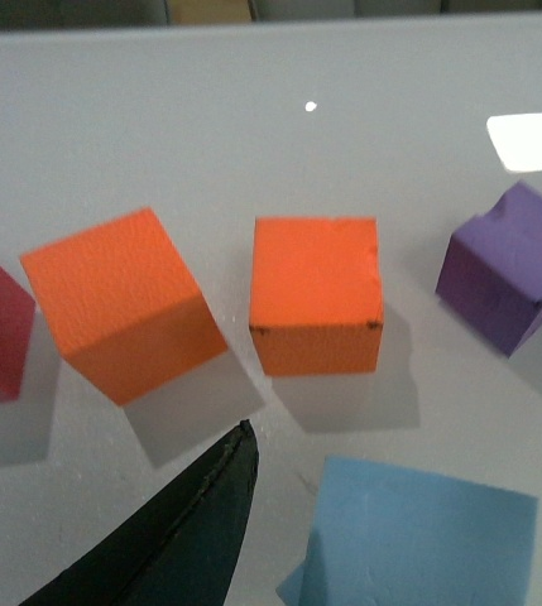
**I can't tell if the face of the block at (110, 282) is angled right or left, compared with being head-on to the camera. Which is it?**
left

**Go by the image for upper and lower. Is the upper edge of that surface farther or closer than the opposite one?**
farther

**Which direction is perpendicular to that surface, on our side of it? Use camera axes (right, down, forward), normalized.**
(-0.11, -0.50, -0.86)

